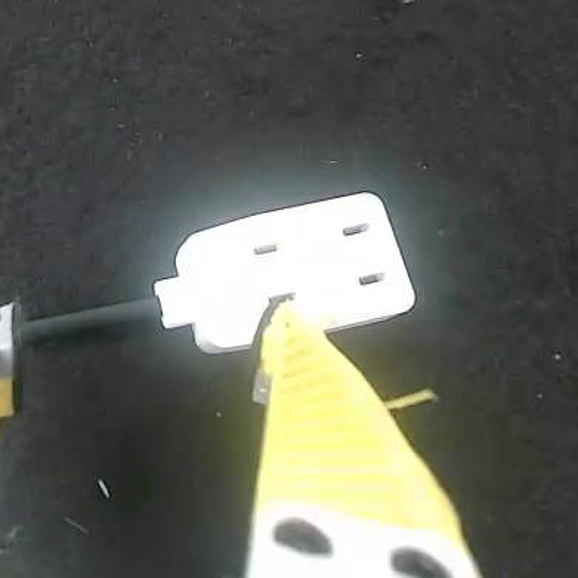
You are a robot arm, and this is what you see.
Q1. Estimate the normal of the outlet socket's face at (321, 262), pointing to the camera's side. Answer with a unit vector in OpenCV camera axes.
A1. x=0.29, y=-0.25, z=-0.92

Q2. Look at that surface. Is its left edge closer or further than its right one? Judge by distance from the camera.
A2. Closer

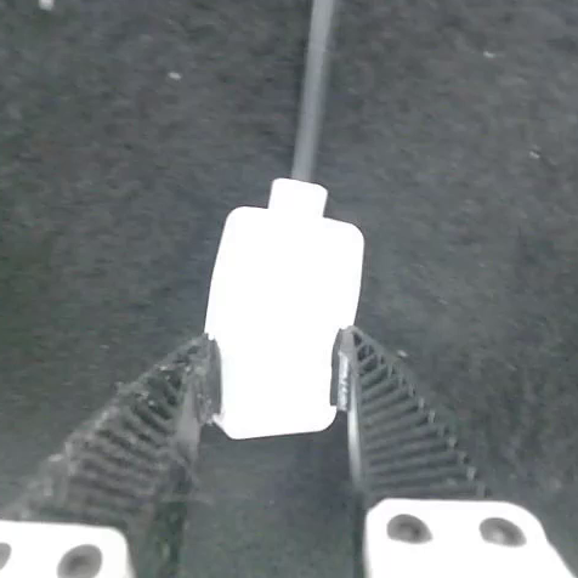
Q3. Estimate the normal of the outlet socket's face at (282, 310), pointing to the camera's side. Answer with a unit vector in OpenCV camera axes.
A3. x=0.13, y=0.10, z=-0.99

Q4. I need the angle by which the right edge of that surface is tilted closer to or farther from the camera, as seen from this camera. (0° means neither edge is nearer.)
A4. 7° farther

